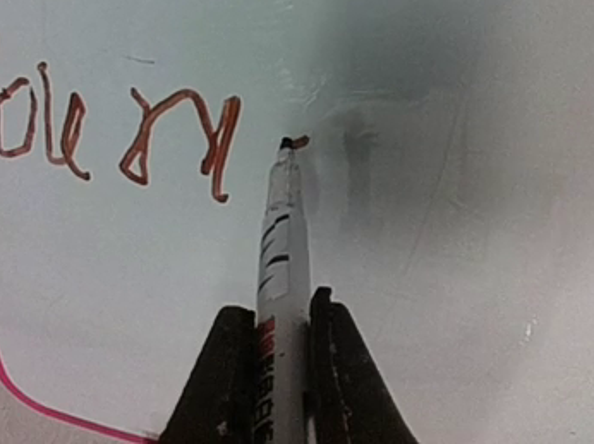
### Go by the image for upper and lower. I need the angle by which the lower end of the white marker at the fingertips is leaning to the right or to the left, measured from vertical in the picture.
1 degree left

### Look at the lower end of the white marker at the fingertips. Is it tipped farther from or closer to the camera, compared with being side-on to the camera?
closer

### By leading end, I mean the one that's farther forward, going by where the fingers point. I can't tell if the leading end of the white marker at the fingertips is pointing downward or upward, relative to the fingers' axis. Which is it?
down

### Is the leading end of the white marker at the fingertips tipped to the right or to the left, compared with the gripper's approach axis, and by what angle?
1 degree right

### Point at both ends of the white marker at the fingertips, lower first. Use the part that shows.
(281, 443) and (285, 137)

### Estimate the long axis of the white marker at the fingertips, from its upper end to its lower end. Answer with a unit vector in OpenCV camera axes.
x=0.01, y=0.46, z=-0.89

